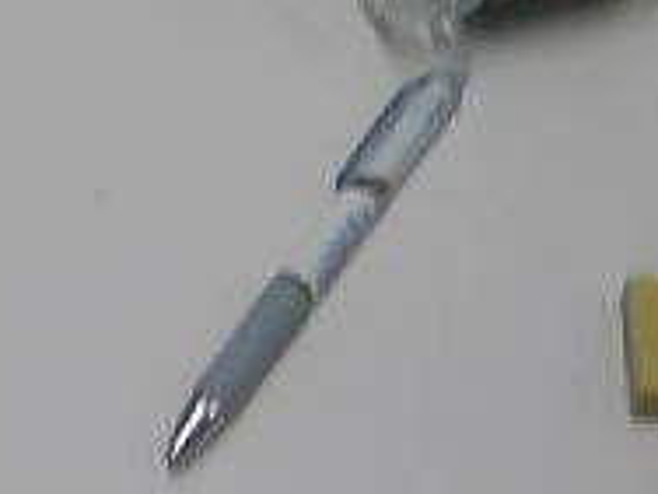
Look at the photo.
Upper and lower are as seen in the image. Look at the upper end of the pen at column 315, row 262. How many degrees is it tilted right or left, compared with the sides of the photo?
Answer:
right by 35°
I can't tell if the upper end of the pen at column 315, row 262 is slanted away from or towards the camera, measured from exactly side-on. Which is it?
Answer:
away from the camera
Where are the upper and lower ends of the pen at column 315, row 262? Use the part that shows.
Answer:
column 454, row 64 and column 170, row 469
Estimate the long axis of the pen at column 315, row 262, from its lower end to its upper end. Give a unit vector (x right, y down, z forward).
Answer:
[0.49, -0.68, 0.55]
